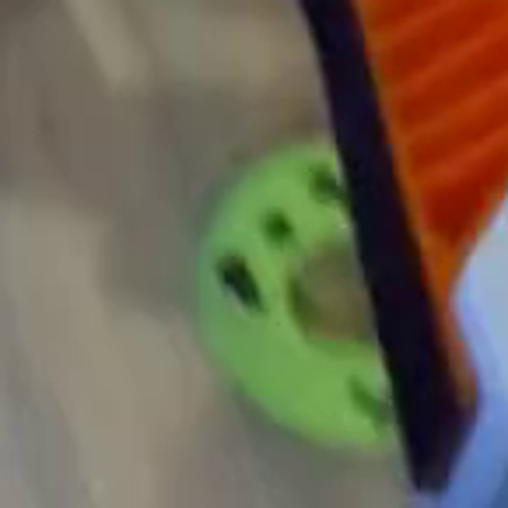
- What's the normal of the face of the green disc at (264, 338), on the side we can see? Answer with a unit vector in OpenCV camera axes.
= x=-0.05, y=0.25, z=-0.97
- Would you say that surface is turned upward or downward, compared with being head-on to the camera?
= Downward
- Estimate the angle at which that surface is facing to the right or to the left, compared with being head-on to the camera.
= To the left by 3 deg
